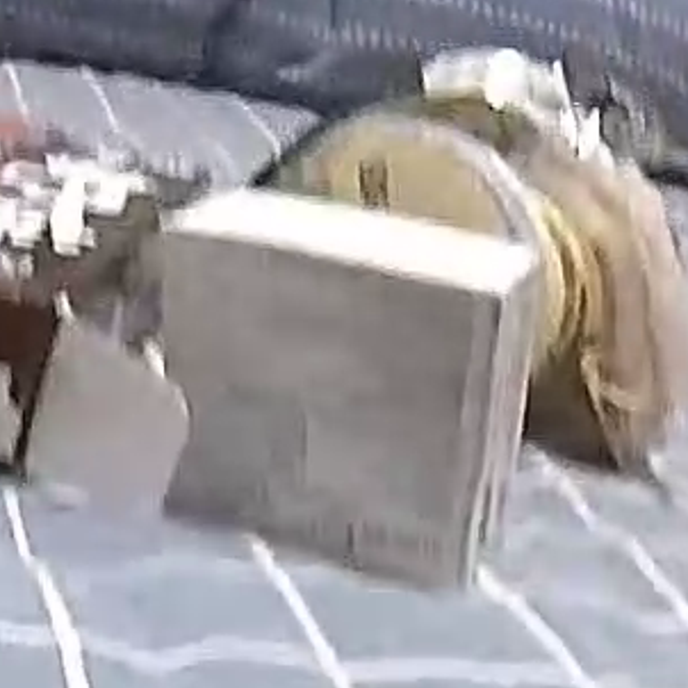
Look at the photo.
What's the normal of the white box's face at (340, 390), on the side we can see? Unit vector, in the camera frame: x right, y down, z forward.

[-0.33, 0.24, -0.91]

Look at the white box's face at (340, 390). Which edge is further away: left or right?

Left.

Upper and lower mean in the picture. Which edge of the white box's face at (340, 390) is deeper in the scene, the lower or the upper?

Lower.

